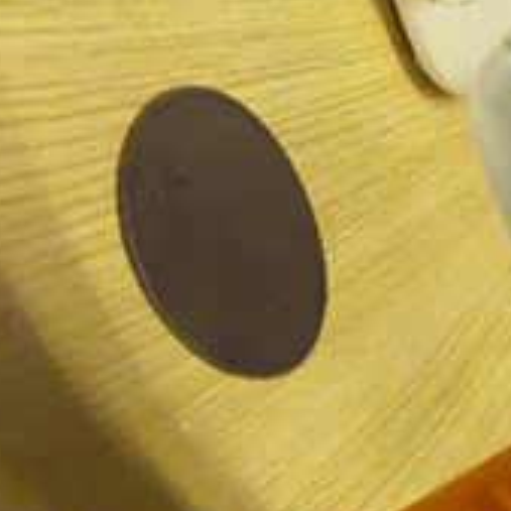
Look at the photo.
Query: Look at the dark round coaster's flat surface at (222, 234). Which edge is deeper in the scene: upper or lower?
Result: the upper edge
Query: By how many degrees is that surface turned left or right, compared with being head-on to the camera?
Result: 49° right
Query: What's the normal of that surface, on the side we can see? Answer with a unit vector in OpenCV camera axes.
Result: [0.76, -0.20, -0.62]
